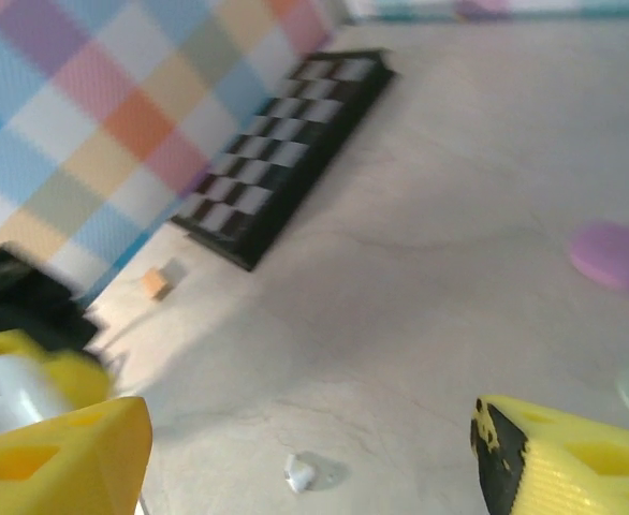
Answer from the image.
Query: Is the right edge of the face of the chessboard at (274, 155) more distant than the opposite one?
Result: no
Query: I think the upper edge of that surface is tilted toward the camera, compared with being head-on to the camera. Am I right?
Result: no
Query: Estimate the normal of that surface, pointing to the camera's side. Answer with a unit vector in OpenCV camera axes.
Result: [-0.48, -0.53, -0.70]
